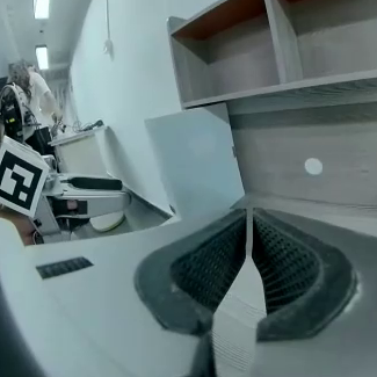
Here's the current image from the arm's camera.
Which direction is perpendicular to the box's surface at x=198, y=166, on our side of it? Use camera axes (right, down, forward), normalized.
[0.52, 0.26, -0.81]

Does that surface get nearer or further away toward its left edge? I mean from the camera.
Nearer.

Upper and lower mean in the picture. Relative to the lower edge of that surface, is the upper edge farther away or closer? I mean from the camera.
Closer.

